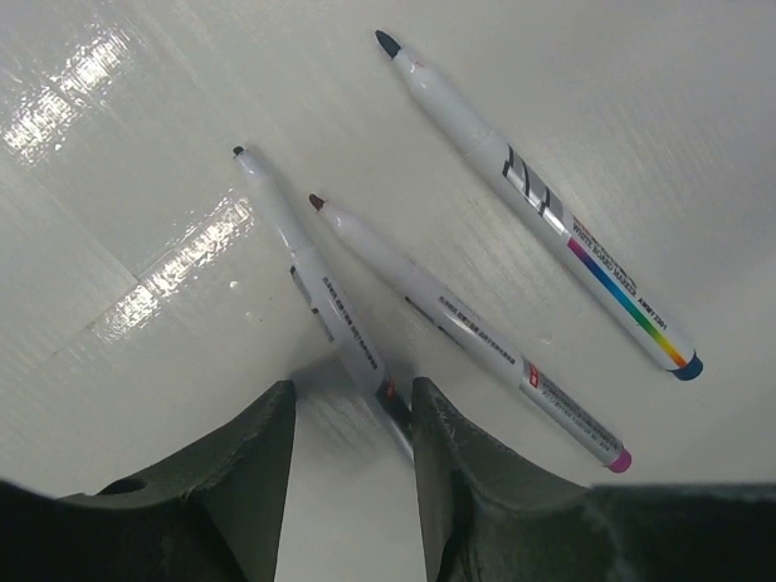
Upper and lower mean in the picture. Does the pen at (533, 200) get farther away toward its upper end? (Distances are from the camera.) No.
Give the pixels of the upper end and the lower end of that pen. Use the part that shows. (376, 32) and (694, 377)
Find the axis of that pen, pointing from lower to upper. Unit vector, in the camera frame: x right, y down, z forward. (-0.72, -0.66, -0.23)
